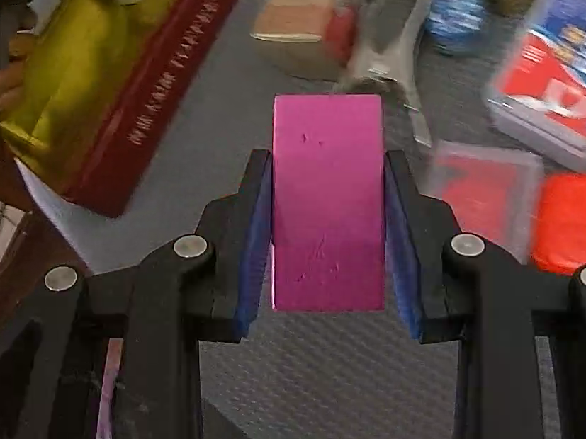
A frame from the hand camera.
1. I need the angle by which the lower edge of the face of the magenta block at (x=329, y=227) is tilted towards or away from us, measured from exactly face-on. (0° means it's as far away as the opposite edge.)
away by 3 degrees
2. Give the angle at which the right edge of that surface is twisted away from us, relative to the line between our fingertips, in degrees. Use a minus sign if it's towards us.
-3
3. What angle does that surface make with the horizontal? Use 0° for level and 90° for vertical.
25 degrees
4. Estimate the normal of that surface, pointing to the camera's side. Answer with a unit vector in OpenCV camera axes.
(-0.12, 0.04, -0.99)
